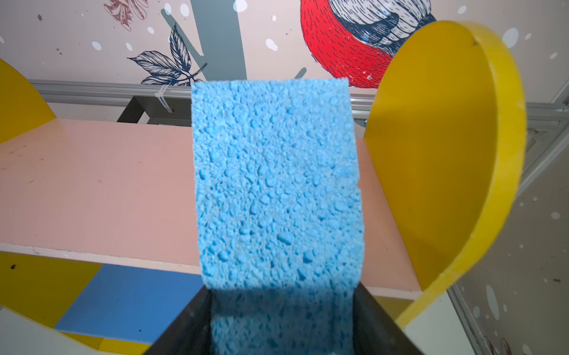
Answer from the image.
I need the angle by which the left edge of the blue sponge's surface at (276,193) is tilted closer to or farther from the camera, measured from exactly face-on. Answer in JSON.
{"direction": "farther", "degrees": 3}
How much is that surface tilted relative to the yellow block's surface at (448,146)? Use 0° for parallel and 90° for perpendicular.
86°
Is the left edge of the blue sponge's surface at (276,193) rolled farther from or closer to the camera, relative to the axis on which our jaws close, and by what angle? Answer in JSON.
{"direction": "farther", "degrees": 1}
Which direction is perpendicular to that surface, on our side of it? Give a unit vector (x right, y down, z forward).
x=-0.01, y=-0.08, z=-1.00
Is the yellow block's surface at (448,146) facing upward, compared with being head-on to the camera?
yes
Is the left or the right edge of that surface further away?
the left edge
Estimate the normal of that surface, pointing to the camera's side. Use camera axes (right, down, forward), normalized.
x=-0.99, y=-0.08, z=0.08
